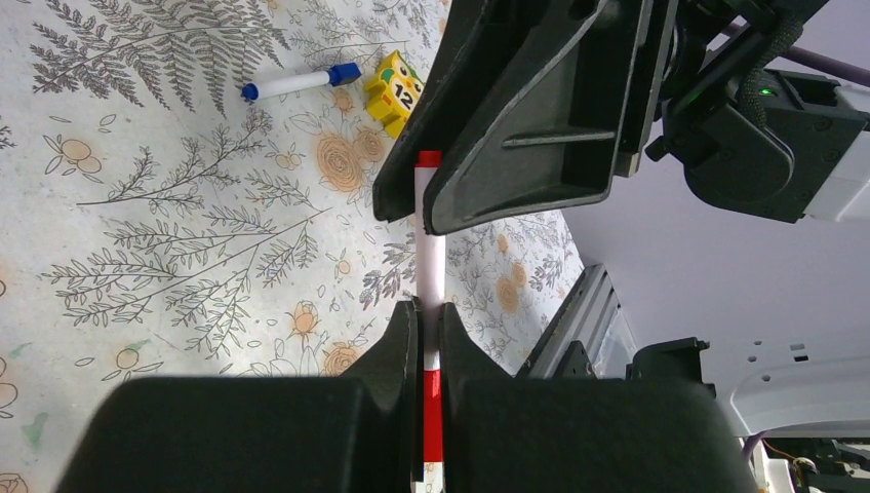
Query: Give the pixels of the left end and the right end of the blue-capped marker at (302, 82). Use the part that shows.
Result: (242, 94) and (360, 70)
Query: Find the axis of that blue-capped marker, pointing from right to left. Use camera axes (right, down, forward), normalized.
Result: x=-0.49, y=0.42, z=-0.76
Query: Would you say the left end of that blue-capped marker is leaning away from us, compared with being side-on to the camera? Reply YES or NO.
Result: NO
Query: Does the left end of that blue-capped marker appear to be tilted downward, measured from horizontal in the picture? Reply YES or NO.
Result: YES
